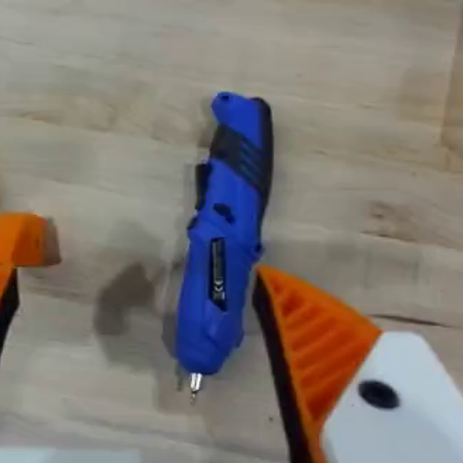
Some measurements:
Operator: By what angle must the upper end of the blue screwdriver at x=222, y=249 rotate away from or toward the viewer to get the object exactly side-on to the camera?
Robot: Turn it 8° toward the viewer.
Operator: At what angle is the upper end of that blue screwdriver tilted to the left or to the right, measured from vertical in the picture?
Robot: 10° to the right.
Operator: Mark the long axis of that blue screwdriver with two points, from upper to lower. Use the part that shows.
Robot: x=248, y=94 and x=196, y=402
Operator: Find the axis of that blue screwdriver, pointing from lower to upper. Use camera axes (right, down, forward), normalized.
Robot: (0.16, -0.97, 0.16)
